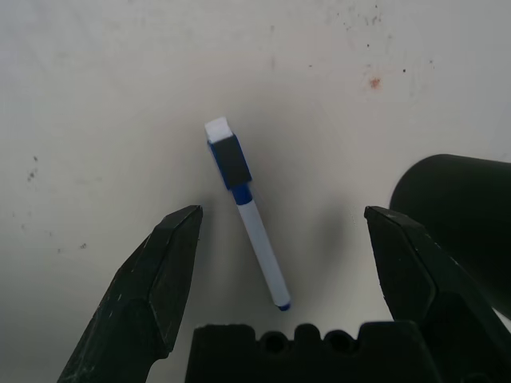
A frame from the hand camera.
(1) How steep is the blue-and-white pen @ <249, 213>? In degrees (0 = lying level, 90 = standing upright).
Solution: 6°
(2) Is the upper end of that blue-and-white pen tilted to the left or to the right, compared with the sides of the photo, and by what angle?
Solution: 20° left
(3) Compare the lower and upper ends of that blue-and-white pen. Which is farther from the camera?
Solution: Lower
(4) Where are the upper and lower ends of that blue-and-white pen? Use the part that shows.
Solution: <215, 119> and <285, 310>
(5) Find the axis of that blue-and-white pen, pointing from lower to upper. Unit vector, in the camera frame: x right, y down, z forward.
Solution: [-0.29, -0.85, -0.45]
